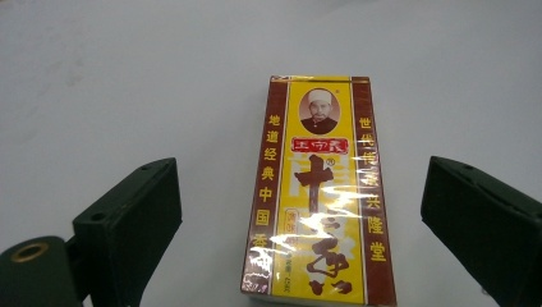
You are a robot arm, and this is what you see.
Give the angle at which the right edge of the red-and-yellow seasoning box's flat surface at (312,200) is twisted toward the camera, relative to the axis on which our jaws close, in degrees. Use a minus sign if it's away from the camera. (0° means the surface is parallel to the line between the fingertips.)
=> 4
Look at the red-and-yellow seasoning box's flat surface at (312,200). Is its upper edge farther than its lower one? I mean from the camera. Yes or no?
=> yes
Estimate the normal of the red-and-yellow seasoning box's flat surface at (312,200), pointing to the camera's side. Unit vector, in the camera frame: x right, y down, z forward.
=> x=-0.07, y=-0.54, z=-0.84
